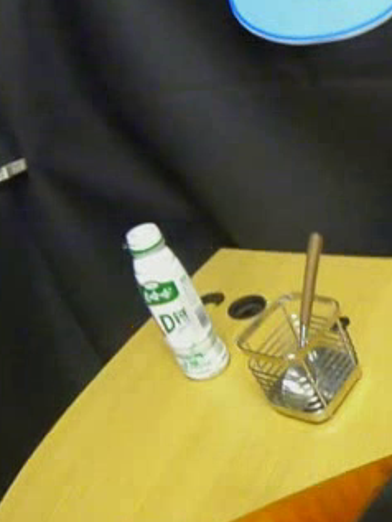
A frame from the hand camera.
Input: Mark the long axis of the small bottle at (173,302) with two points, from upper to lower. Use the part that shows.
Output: (140,225) and (213,376)
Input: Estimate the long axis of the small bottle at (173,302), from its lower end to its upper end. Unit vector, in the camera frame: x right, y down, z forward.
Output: (-0.35, -0.89, -0.29)
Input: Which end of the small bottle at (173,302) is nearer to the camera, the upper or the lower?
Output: The upper end
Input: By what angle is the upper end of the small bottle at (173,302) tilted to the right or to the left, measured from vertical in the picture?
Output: 26° to the left
